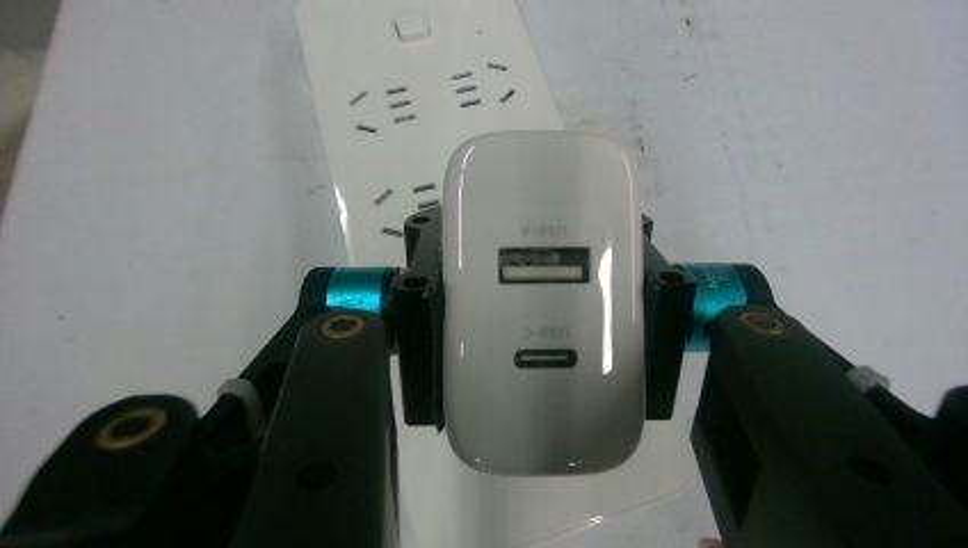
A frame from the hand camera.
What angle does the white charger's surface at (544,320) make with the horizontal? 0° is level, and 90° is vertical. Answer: 14 deg
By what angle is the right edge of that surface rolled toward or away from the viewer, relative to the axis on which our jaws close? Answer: Toward the viewer by 3 deg
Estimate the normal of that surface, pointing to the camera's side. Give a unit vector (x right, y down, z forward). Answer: x=-0.05, y=-0.08, z=-1.00
